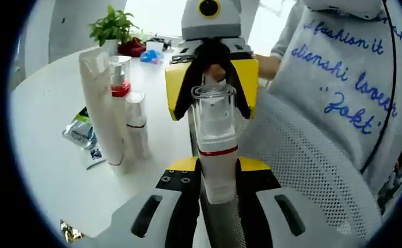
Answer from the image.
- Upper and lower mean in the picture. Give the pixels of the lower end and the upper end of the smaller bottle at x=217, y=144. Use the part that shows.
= x=221, y=203 and x=213, y=84
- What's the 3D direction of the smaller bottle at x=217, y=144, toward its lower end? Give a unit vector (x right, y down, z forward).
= (0.09, 0.94, 0.33)
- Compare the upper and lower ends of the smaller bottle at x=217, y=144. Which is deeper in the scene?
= Lower
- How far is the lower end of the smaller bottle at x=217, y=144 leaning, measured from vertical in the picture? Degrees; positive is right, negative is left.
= 4
